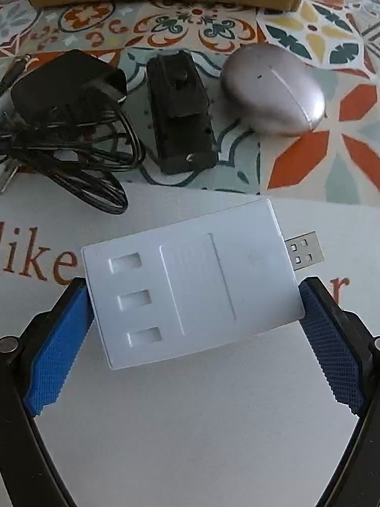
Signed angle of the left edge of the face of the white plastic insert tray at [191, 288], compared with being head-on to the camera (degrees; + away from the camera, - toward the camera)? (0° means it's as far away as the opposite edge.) 1
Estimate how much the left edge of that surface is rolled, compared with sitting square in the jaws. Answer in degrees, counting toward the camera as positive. -1
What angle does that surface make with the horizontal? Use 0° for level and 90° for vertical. 4°
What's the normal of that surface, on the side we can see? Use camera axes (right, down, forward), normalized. [-0.02, -0.15, -0.99]
